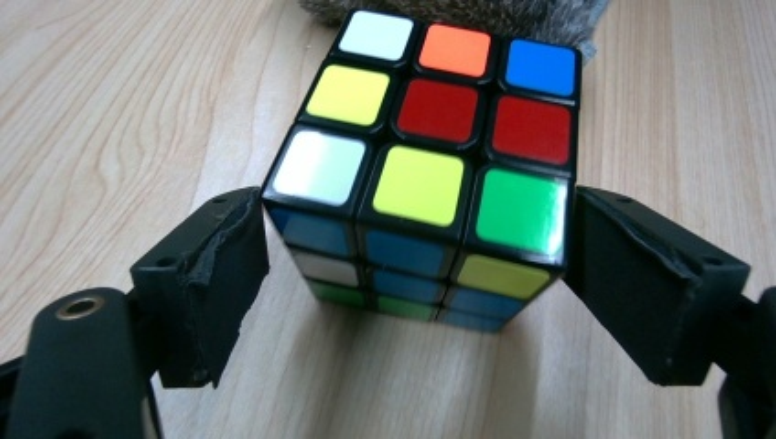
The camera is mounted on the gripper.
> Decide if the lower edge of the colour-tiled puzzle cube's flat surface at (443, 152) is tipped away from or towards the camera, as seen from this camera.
Towards the camera
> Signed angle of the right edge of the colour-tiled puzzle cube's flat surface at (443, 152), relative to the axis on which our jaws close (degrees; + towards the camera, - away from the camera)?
0
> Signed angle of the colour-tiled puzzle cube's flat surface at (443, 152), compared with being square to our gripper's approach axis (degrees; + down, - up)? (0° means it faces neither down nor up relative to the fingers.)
-43
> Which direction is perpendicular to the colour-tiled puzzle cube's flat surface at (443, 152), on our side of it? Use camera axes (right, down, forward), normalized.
[0.00, -0.43, -0.90]
